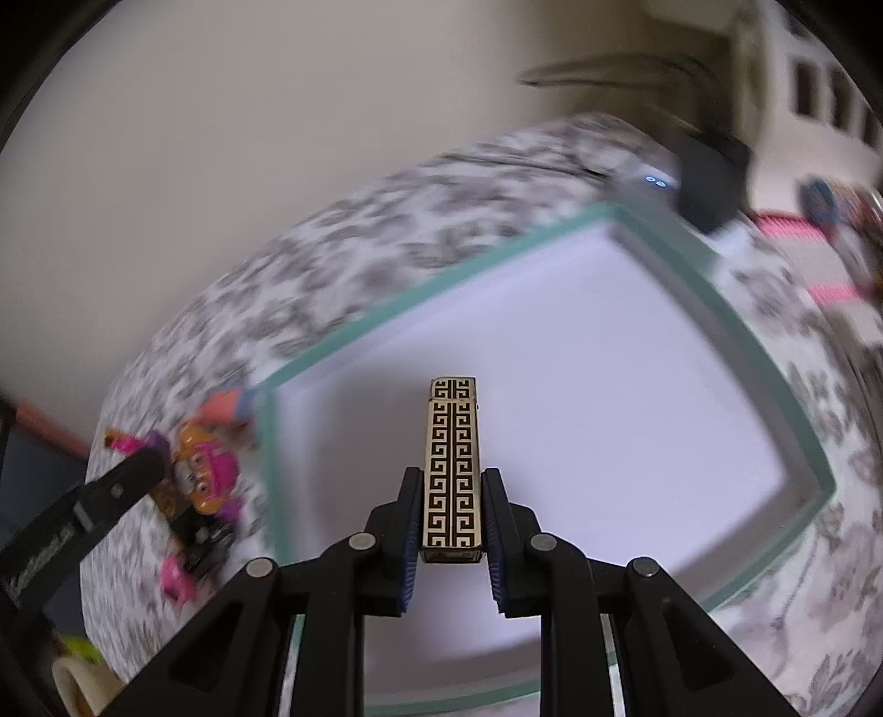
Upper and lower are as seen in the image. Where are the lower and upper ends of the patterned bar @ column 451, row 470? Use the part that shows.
column 450, row 563 and column 451, row 376
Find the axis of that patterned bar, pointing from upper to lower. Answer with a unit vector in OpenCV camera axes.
(-0.03, 0.60, -0.80)
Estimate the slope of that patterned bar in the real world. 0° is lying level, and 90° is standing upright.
20°
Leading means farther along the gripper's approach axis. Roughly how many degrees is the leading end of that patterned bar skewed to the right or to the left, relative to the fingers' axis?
right by 1°
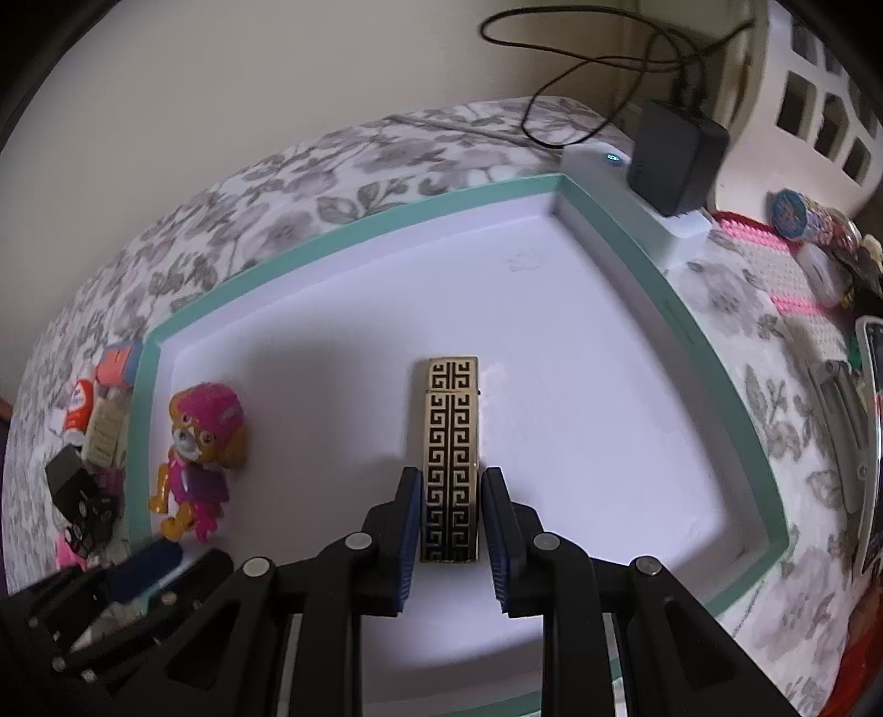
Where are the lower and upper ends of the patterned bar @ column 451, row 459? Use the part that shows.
column 449, row 561 and column 451, row 356
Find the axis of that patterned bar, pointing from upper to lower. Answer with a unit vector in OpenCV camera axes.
(-0.02, 0.89, -0.45)
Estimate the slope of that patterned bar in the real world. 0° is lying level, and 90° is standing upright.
2°
